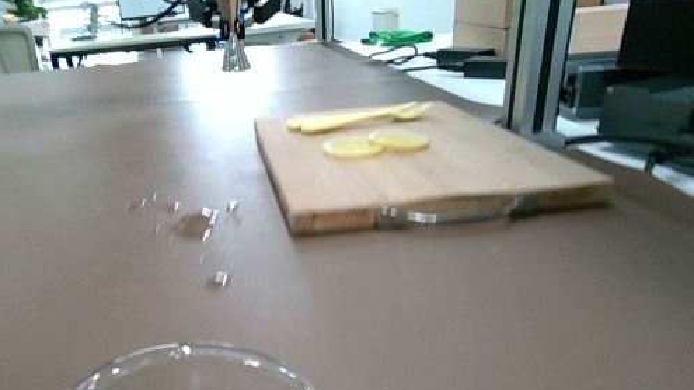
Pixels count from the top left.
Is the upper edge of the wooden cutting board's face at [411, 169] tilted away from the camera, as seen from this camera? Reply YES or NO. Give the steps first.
Normal (right, down, forward): x=0.00, y=-0.93, z=-0.35
Result: YES
